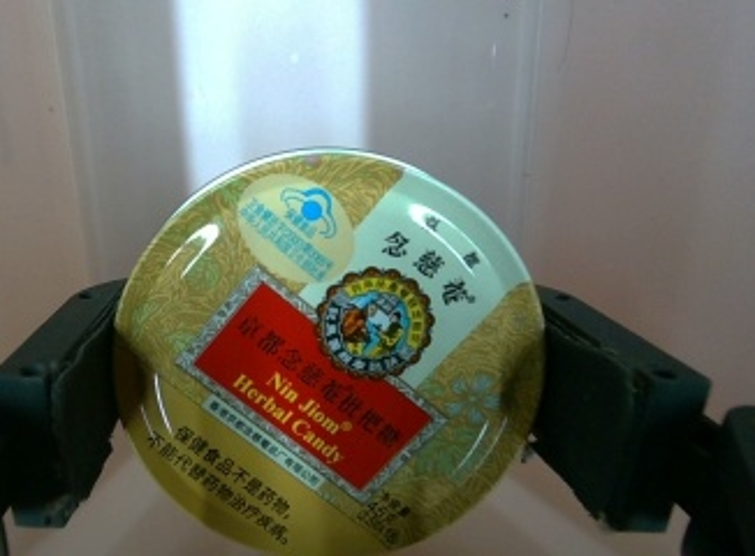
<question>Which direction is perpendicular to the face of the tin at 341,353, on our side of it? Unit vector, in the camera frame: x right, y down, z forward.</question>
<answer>[0.18, 0.19, -0.96]</answer>
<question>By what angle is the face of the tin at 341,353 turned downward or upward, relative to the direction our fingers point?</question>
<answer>Up by 7°</answer>
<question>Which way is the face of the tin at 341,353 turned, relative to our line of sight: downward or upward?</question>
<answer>Down</answer>
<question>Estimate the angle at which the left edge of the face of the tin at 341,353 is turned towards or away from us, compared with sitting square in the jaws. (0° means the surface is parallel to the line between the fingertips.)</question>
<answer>Away by 2°</answer>
